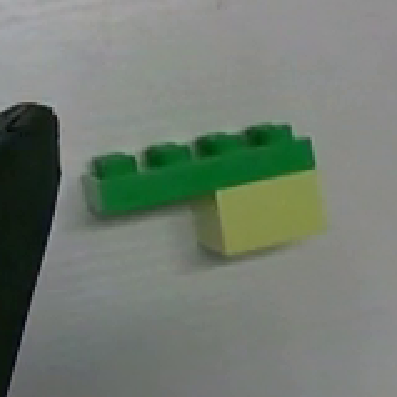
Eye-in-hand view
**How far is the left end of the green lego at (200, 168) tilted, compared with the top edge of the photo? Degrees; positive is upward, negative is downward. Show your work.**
Ends: left (85, 196); right (310, 141)
Result: -14

